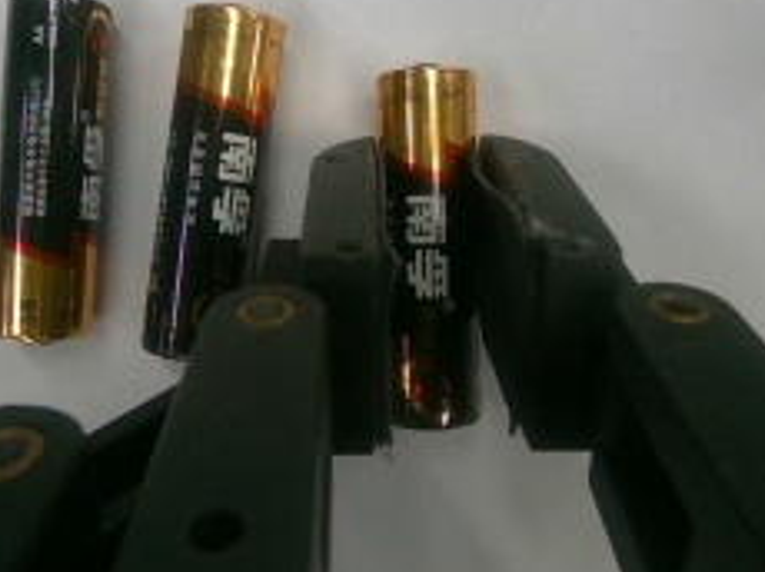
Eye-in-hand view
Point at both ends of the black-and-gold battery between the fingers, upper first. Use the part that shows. 424,64 and 436,427
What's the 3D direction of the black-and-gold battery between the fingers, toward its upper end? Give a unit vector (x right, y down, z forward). [-0.03, -0.99, -0.10]
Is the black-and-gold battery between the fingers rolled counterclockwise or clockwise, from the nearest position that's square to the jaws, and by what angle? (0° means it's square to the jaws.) CCW by 2°
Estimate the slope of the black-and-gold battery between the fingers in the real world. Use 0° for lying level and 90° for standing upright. 0°
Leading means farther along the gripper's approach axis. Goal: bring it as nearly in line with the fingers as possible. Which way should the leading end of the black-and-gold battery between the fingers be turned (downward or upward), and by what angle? turn it down by 72°
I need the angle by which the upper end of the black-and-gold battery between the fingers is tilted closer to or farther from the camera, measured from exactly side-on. closer by 3°
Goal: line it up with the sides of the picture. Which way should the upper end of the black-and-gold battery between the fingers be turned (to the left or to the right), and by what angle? turn it right by 2°
